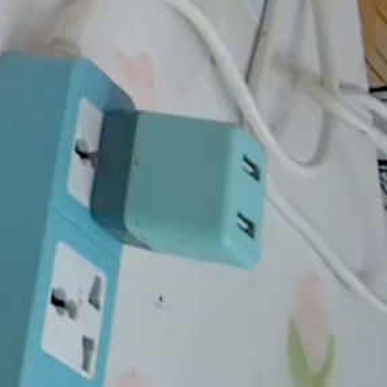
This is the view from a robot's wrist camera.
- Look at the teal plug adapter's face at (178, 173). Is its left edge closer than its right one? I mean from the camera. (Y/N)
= N
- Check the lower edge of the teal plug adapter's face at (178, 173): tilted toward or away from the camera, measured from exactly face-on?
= Toward
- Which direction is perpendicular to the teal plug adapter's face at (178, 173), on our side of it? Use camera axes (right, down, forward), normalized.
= (-0.38, -0.34, -0.86)
